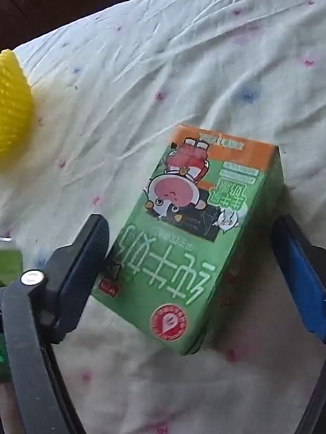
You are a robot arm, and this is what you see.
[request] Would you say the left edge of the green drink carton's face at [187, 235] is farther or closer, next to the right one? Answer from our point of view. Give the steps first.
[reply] Normal (right, down, forward): (-0.44, -0.30, -0.85)
Result: farther
